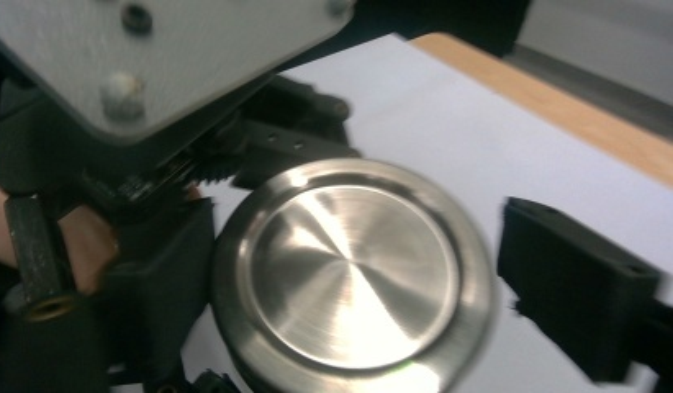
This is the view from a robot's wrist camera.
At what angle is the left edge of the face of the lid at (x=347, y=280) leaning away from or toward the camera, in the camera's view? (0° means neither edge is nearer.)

Toward the camera by 6 degrees.

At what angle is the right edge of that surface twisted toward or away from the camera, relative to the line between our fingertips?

Away from the camera by 2 degrees.

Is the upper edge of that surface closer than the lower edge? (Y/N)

N

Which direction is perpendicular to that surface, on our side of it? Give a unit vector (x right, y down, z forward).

[0.07, -0.53, -0.84]

